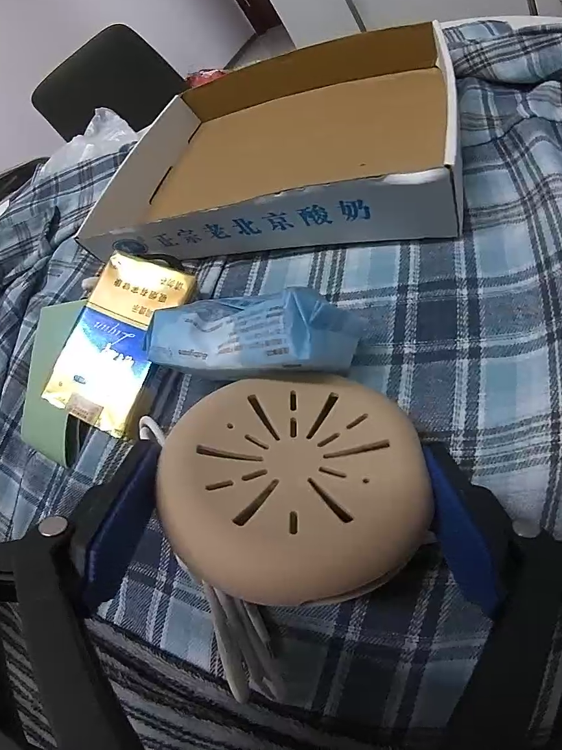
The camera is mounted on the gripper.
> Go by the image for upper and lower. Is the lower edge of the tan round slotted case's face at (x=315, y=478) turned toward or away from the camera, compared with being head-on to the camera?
toward the camera
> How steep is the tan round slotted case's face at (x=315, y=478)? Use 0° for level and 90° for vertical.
28°
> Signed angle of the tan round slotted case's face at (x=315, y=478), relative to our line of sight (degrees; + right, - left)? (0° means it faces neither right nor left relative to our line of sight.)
0
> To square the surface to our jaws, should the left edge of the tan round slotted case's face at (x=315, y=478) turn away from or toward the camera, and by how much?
turn it toward the camera by 4°
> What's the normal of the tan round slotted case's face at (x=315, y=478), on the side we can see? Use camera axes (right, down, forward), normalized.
x=-0.07, y=-0.73, z=-0.68
